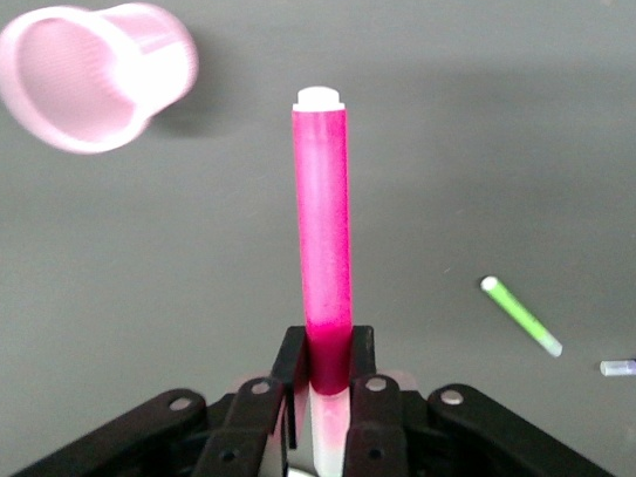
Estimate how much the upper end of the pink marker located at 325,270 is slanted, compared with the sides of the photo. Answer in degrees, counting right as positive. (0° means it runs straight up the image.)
-3
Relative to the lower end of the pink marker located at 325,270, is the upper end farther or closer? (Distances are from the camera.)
closer
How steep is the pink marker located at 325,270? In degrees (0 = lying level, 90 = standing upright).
8°
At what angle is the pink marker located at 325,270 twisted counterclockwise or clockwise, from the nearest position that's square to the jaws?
0°
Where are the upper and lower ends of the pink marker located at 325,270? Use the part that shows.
317,87 and 335,475
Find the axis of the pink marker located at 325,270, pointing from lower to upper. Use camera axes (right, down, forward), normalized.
x=-0.05, y=-0.92, z=-0.39
